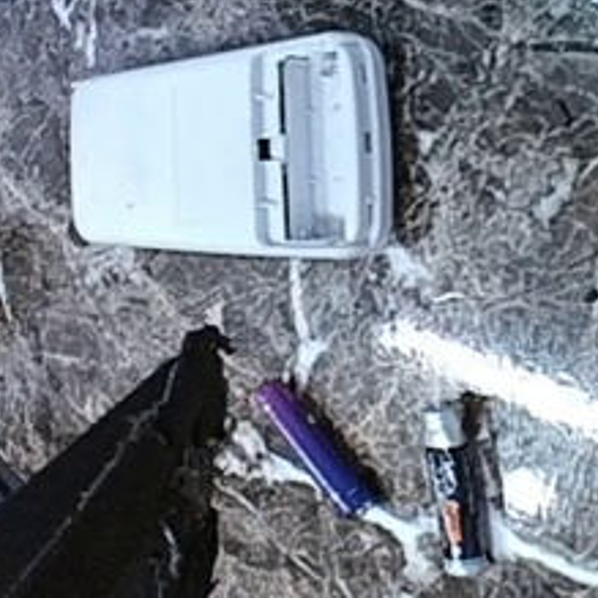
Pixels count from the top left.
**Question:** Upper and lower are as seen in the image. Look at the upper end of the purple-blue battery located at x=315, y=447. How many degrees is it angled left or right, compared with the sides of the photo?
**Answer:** left by 38°

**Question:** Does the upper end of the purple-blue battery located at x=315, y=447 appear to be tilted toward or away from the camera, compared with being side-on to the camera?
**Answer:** away from the camera

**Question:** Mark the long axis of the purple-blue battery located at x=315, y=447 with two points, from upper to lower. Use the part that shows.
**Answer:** x=266, y=382 and x=367, y=510

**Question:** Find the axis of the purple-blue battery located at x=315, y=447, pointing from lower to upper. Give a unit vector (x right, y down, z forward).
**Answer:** x=-0.55, y=-0.71, z=0.44

